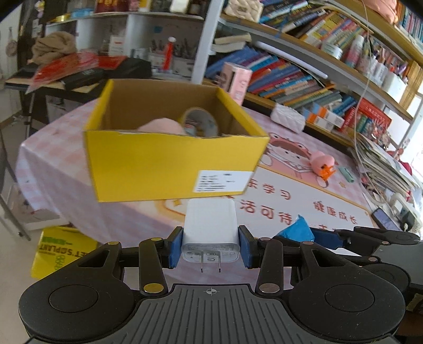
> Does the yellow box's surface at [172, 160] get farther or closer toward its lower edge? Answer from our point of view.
farther
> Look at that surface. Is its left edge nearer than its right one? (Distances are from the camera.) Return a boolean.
true
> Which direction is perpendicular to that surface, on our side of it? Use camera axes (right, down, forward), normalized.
x=0.29, y=0.67, z=-0.68
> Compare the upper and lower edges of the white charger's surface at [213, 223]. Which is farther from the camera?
upper
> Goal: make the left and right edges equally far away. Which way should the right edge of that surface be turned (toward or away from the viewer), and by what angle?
turn it 2 degrees away from the viewer
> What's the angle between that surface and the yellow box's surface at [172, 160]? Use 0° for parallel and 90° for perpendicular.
81 degrees
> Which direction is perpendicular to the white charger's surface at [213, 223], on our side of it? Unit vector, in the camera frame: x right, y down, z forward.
x=-0.03, y=-0.82, z=-0.57
